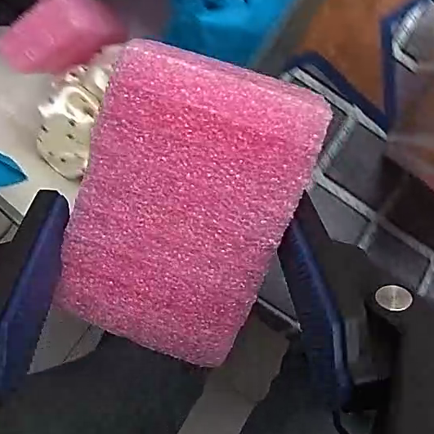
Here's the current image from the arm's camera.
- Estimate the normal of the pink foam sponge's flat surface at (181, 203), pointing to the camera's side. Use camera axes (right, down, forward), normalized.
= [-0.11, 0.31, -0.94]
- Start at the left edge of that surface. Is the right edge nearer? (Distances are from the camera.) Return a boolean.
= true
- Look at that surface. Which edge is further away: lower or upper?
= the lower edge
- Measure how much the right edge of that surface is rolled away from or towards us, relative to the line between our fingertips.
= 12 degrees towards us
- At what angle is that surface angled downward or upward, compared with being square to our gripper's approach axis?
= 13 degrees upward
